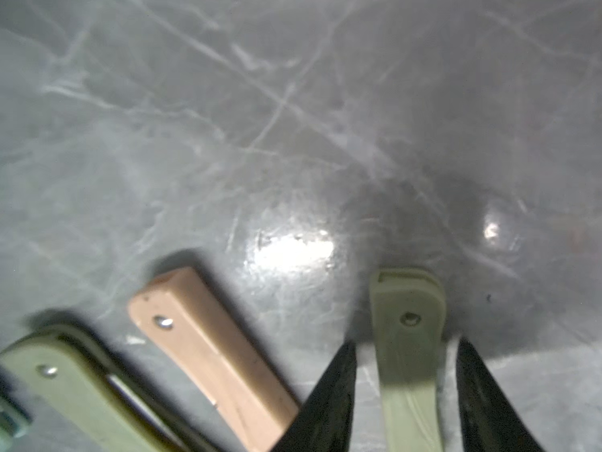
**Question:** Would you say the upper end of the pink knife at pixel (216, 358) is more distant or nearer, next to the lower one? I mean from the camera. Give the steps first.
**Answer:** Ends: upper (150, 277); lower (281, 438)
Axis, lower to upper (right, down, forward): (-0.46, -0.84, -0.29)
Result: Nearer

